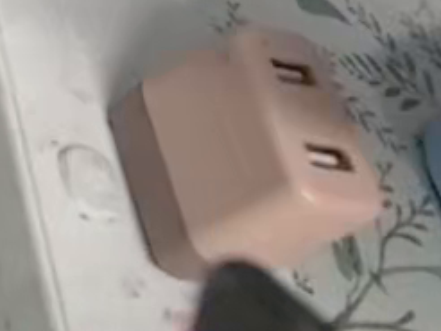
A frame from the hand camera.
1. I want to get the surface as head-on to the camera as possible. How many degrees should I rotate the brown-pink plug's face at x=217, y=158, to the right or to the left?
Turn it right by 42°.
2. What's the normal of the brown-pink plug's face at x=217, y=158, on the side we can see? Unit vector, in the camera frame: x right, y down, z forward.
(-0.67, -0.02, -0.74)
